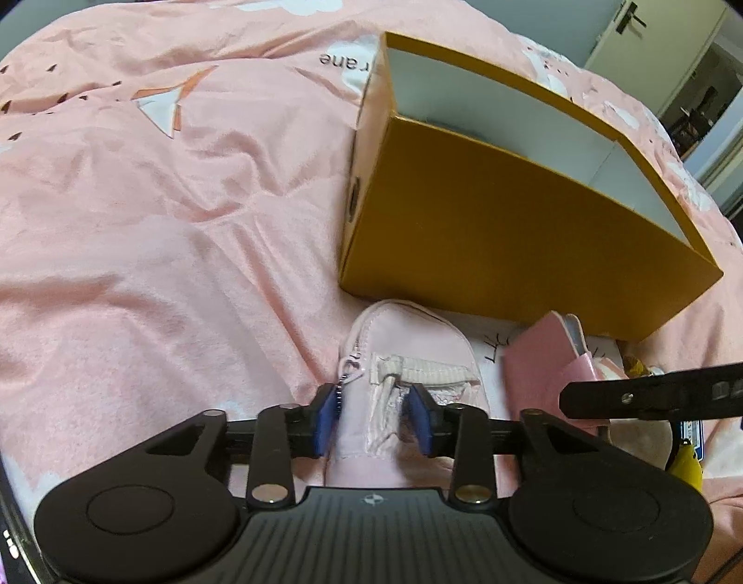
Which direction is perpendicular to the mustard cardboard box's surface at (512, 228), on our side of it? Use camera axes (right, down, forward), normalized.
(-0.03, 0.79, -0.61)
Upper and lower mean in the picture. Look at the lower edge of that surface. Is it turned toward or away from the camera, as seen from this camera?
Away from the camera
